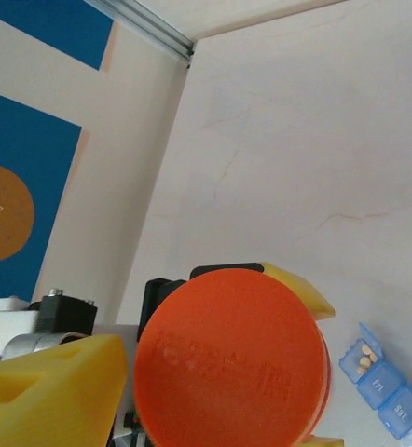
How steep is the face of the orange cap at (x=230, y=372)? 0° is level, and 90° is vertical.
33°.

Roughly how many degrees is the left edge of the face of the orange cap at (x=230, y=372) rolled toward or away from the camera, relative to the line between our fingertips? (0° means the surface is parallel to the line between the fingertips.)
Away by 7°.

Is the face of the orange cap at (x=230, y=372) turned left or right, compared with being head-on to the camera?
Left.

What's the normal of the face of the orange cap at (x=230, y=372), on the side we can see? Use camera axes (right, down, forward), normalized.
(-0.29, -0.43, -0.86)

